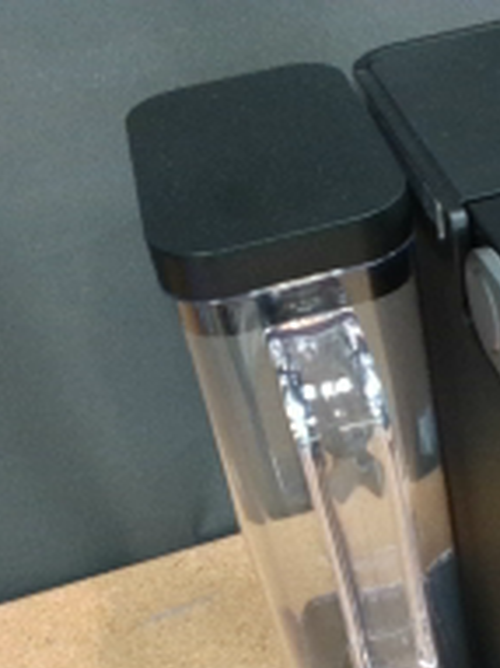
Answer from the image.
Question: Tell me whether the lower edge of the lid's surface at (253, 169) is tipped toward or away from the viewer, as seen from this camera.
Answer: toward the viewer

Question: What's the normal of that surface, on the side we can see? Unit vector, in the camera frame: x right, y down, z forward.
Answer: [-0.21, -0.80, -0.56]

